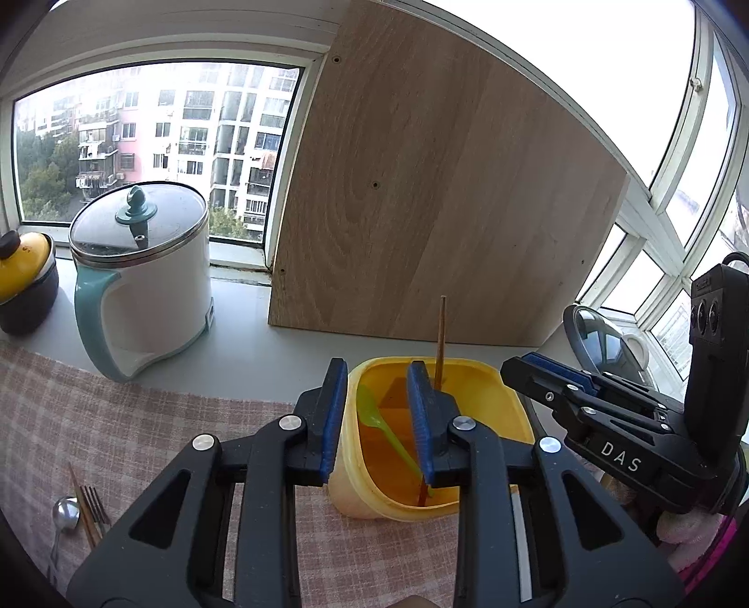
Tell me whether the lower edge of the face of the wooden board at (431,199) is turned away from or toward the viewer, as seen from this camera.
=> Away from the viewer.
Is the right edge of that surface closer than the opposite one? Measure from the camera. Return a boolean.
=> False
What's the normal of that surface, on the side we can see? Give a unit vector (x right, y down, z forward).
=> (0.21, 0.57, -0.80)
